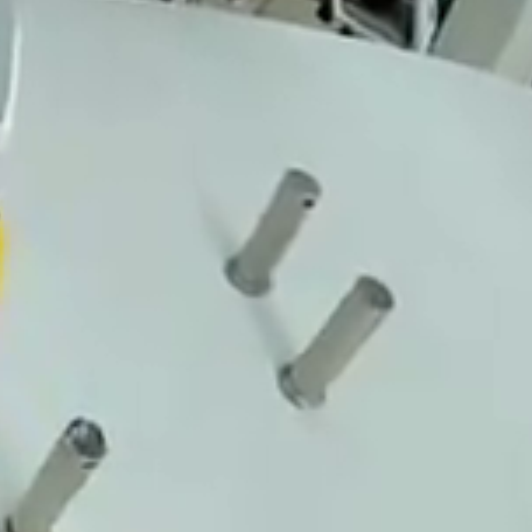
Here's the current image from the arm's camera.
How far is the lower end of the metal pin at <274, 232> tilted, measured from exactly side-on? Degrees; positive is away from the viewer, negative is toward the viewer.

31

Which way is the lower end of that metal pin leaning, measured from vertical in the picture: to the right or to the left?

to the left

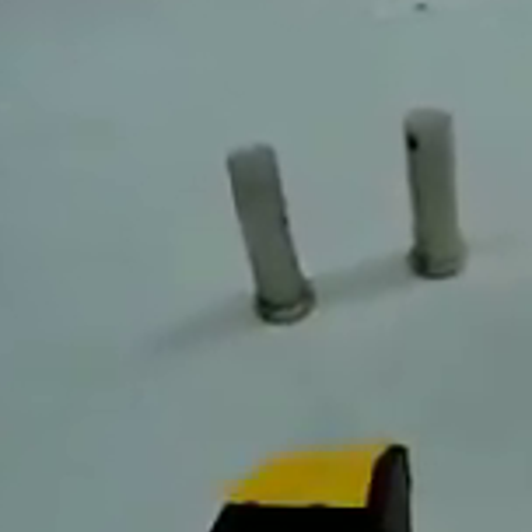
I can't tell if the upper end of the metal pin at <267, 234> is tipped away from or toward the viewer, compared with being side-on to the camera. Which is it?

toward the viewer

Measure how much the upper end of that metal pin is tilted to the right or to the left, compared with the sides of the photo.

13° to the left

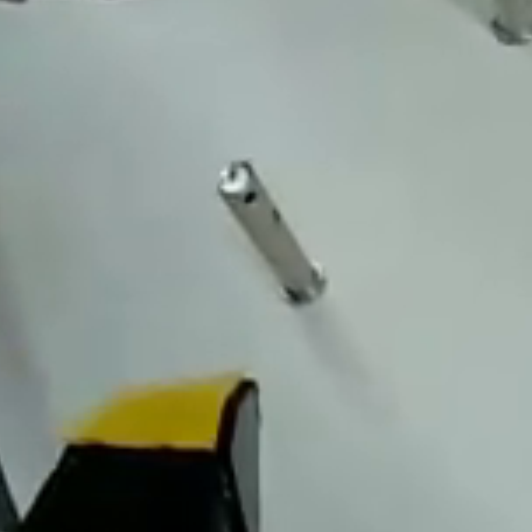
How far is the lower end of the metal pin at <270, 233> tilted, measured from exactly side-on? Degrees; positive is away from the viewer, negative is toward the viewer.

47

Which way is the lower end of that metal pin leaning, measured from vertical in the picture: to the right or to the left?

to the right

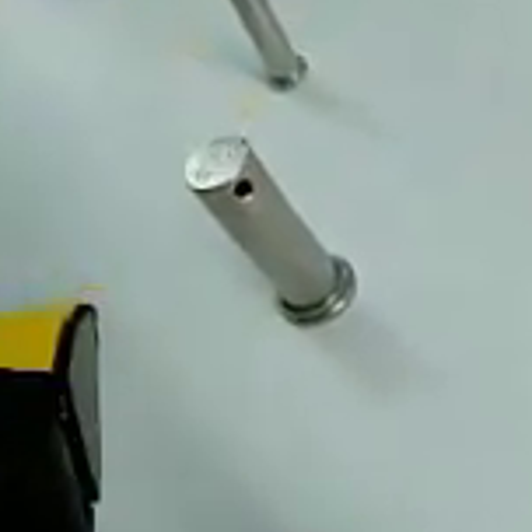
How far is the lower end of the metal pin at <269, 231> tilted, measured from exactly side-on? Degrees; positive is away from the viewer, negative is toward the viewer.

45

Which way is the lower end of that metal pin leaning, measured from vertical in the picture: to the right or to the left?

to the right

